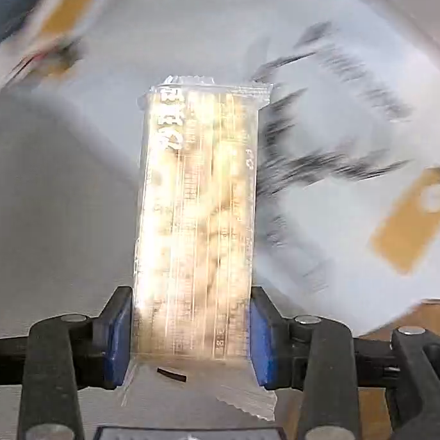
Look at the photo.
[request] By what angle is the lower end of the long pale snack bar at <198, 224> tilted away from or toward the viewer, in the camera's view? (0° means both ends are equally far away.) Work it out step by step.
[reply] Ends: lower <191, 370>; upper <204, 77>
Axis, upper to lower (right, down, forward): x=-0.04, y=0.99, z=-0.14
Result: 8 deg toward
